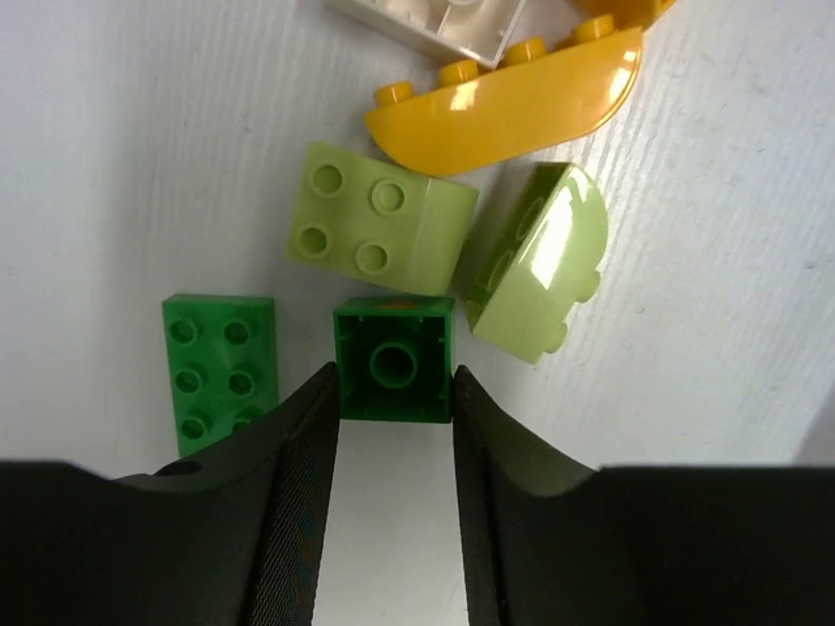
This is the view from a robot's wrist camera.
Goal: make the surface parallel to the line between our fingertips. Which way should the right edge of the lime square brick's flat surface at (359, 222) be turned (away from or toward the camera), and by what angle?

Turn it 6 degrees toward the camera

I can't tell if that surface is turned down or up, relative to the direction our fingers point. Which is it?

Up

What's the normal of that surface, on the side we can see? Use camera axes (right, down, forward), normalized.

x=0.09, y=0.28, z=-0.96

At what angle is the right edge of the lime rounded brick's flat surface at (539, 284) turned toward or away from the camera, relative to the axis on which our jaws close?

3 degrees away

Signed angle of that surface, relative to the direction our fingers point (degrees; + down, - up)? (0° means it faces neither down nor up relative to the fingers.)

-31

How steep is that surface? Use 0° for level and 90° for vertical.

4 degrees

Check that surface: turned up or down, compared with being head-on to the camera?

Down

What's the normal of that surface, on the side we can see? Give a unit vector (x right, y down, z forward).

x=0.05, y=0.32, z=-0.95

